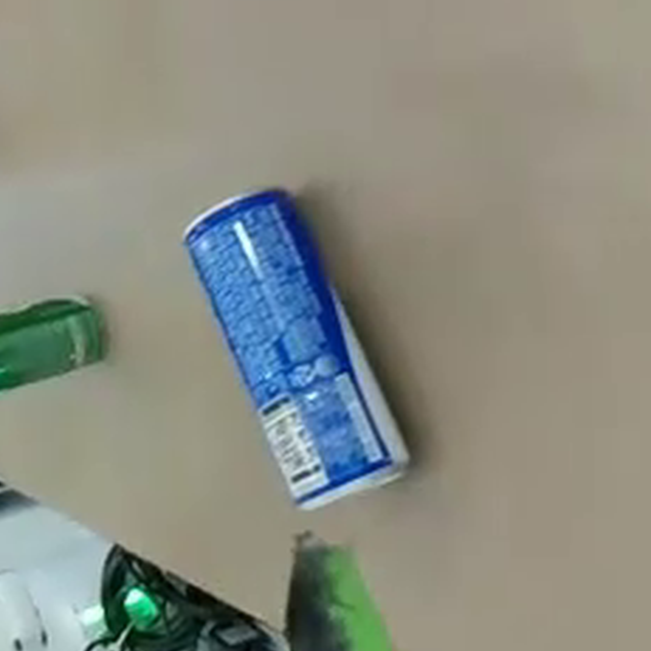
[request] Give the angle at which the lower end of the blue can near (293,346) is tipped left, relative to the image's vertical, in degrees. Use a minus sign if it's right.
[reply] -22
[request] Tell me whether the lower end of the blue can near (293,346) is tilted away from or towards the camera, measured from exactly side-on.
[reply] Towards the camera
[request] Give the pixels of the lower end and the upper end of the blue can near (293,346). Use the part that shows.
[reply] (351,495) and (232,199)
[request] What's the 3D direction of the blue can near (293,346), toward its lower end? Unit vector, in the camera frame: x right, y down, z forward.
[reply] x=0.38, y=0.91, z=-0.17
